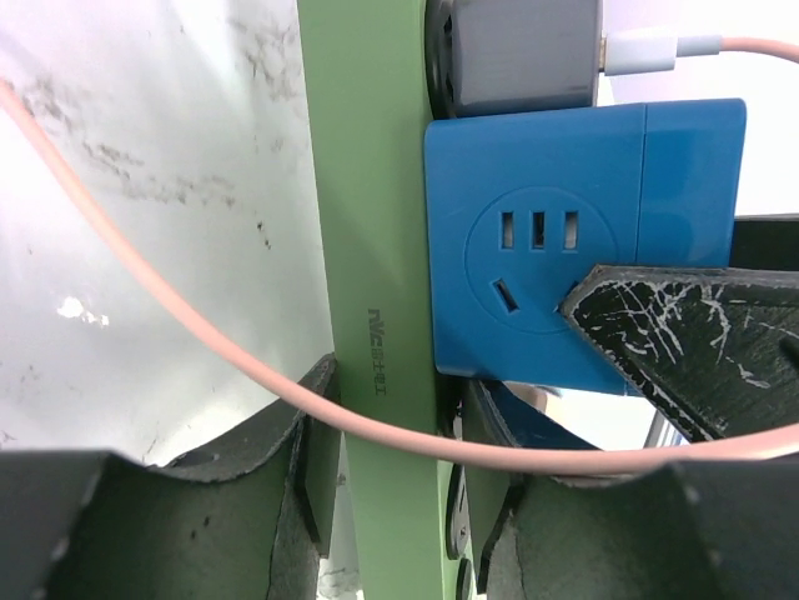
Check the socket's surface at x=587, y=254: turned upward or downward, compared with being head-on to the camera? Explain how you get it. Normal (right, down, forward): x=-0.44, y=0.28, z=-0.85
Result: down
